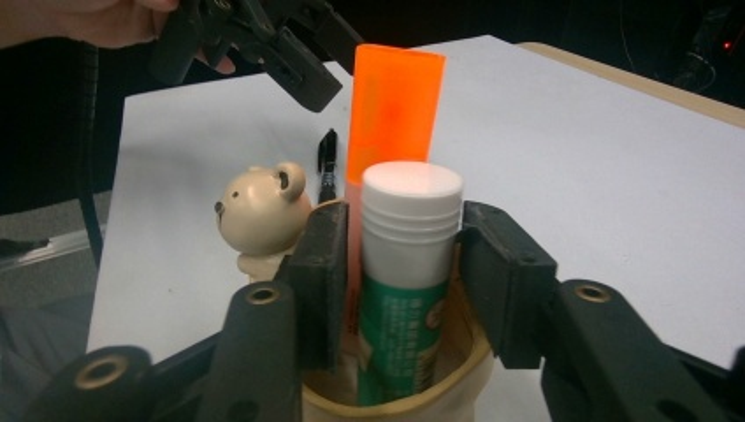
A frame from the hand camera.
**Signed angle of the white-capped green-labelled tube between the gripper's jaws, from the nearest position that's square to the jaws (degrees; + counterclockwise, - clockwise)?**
-3

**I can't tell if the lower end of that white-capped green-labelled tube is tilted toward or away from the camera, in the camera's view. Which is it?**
away

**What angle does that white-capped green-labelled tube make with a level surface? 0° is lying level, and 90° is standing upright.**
72 degrees

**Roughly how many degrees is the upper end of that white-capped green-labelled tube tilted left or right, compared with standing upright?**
right by 4 degrees

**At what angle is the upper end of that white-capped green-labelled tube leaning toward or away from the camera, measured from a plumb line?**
away by 17 degrees

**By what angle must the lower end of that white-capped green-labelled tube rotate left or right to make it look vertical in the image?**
turn it right by 6 degrees

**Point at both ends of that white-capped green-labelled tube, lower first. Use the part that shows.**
(391, 409) and (417, 162)

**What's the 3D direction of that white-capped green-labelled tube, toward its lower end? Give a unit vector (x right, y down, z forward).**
x=-0.06, y=0.93, z=0.38

